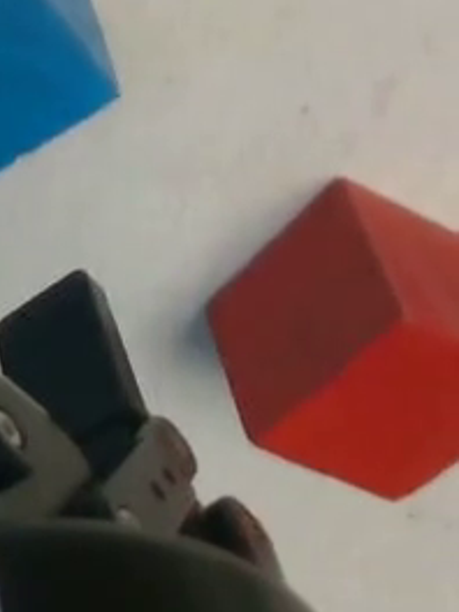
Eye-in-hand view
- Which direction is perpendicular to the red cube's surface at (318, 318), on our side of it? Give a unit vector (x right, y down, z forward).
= x=-0.74, y=-0.34, z=-0.58
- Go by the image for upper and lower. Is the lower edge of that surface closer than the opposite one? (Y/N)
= Y
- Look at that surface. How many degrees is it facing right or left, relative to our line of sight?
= 48 degrees left.
